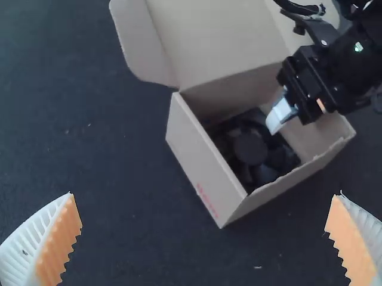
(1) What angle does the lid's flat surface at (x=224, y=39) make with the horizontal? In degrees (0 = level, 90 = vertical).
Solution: 29°
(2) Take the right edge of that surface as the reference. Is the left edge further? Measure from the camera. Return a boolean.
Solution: false
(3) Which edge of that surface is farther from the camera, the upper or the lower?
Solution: upper
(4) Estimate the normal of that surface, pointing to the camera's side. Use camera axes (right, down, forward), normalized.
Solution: (0.37, -0.07, -0.93)
